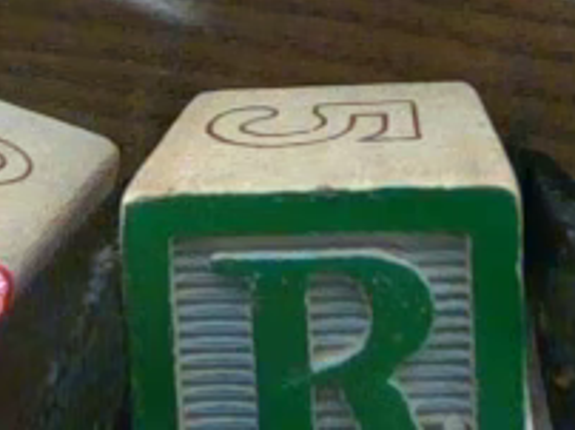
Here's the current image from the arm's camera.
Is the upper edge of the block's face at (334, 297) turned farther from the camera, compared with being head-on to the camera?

no

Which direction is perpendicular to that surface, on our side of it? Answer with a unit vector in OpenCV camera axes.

[-0.03, 0.40, -0.92]

